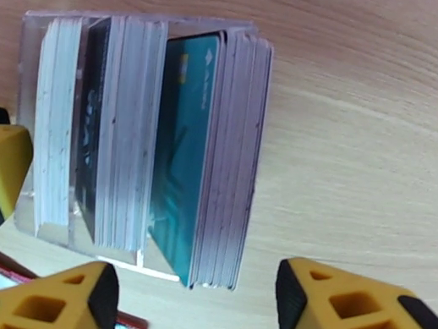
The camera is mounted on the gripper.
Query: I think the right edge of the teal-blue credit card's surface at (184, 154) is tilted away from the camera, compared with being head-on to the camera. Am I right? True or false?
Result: False.
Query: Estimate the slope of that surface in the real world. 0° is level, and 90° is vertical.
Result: 62 deg.
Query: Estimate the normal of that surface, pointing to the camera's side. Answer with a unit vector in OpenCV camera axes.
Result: x=-0.86, y=0.01, z=-0.51
